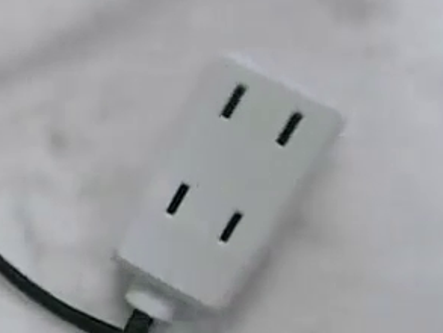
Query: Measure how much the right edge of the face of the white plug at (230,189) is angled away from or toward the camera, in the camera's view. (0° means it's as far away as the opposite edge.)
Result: 2 degrees away from the camera.
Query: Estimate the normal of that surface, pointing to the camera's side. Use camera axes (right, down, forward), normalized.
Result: x=0.02, y=-0.02, z=-1.00
